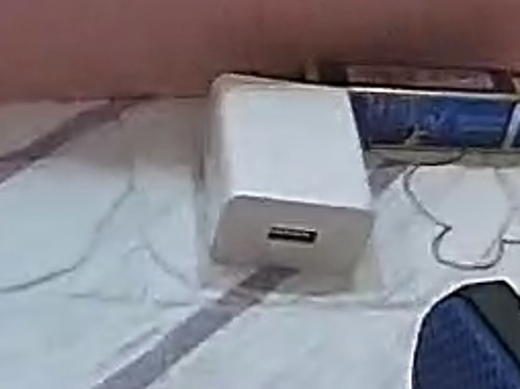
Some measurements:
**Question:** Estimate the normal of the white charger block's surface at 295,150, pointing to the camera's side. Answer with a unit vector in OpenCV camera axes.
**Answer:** [0.25, -0.72, -0.65]

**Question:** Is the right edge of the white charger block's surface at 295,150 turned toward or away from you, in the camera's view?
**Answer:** away

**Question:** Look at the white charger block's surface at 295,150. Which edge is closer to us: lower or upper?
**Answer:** lower

